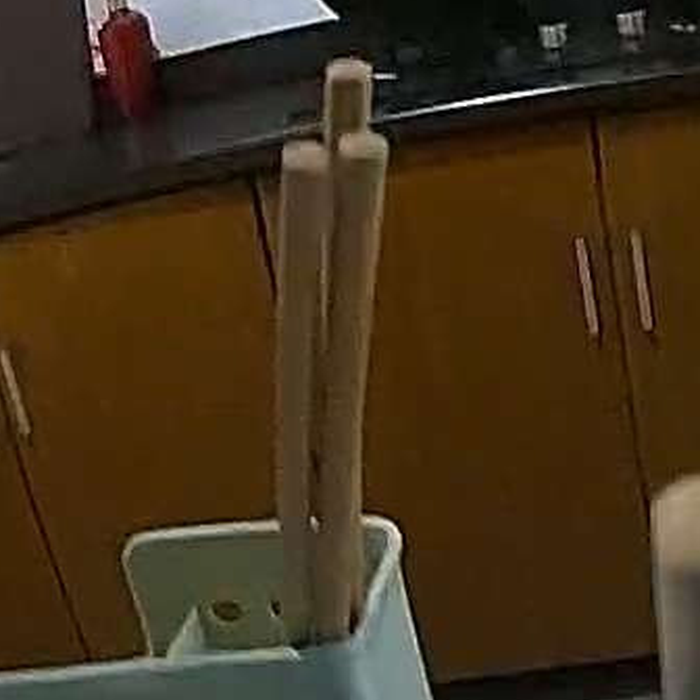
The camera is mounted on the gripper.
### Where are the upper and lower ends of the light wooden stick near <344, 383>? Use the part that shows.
<365, 128> and <334, 638>

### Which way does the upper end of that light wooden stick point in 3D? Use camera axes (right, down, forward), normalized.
[0.05, -0.77, -0.64]

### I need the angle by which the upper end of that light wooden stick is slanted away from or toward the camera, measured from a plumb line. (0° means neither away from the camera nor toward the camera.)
toward the camera by 26°

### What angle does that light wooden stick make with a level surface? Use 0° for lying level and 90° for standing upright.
62°

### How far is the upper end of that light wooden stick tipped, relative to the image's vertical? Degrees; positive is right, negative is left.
3

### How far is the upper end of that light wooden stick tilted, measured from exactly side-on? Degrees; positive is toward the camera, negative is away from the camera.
43

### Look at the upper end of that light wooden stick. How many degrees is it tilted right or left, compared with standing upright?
right by 13°

